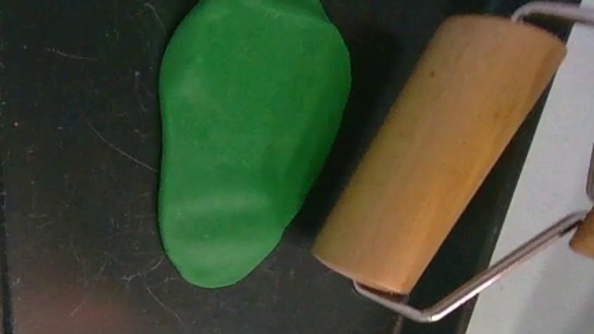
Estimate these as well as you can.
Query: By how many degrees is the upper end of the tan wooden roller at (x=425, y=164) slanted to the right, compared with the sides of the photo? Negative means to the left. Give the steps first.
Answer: Ends: upper (x=512, y=20); lower (x=356, y=281)
Result: 31
